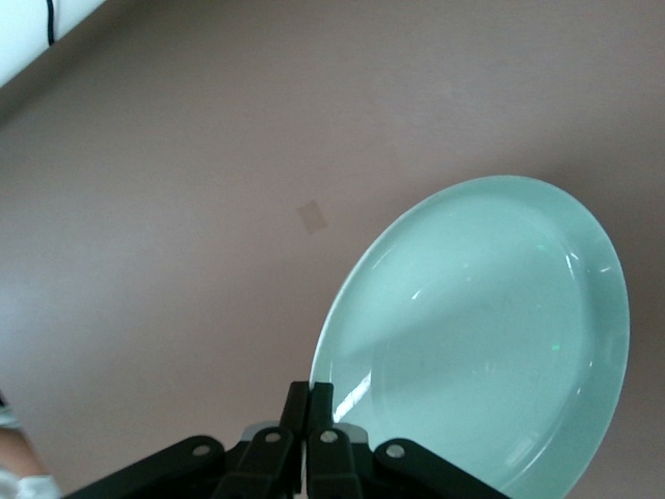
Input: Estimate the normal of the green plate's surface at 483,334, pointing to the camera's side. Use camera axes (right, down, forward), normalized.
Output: x=0.15, y=0.20, z=-0.97
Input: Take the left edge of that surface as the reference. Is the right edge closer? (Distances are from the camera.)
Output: no
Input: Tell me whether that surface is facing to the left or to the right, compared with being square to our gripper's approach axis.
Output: to the right
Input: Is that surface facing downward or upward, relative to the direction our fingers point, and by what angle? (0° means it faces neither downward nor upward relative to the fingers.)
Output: downward by 7°
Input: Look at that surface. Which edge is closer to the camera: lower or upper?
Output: the upper edge
